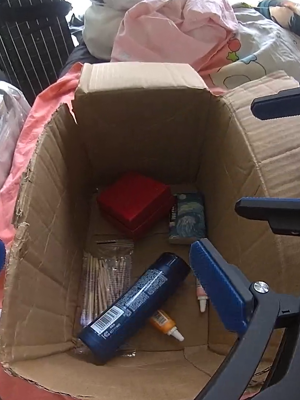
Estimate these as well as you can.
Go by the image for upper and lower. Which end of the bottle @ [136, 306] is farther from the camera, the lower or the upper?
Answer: upper
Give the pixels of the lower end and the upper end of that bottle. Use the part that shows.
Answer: [88, 351] and [179, 256]
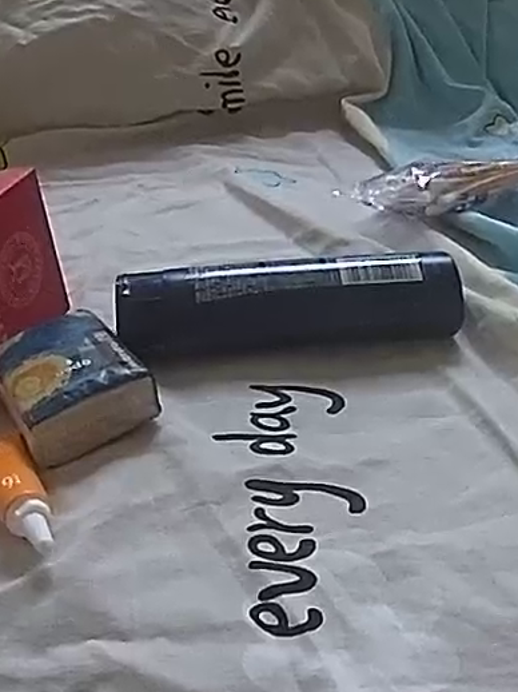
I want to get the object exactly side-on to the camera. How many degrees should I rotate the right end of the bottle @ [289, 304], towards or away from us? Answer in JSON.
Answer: {"turn": "towards", "degrees": 5}
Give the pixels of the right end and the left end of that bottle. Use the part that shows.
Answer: [464, 290] and [116, 326]
